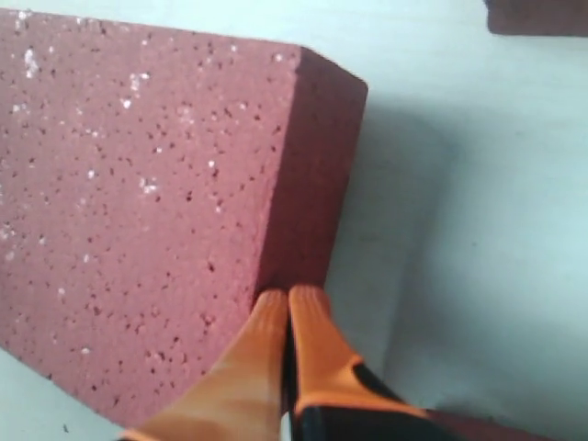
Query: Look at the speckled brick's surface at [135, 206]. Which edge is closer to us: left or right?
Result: Right.
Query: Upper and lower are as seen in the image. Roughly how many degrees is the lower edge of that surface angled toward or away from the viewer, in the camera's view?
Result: 0°.
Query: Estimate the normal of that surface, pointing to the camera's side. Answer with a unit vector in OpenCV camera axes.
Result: [-0.44, 0.03, -0.90]
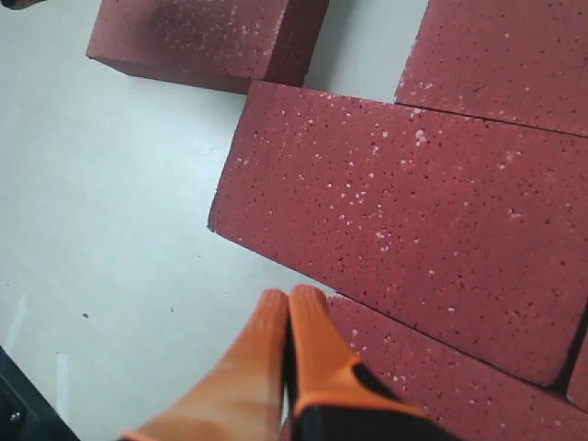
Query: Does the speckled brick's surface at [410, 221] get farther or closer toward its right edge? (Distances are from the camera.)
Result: Closer.
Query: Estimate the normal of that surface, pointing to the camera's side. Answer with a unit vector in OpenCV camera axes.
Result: [-0.52, -0.12, -0.84]
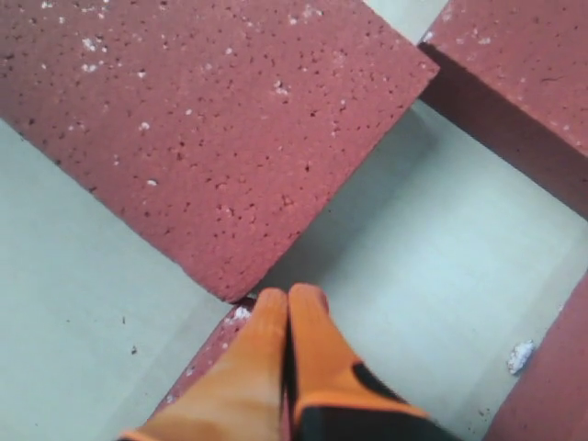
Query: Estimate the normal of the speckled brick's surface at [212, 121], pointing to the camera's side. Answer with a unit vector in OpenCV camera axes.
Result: [0.03, 0.02, -1.00]
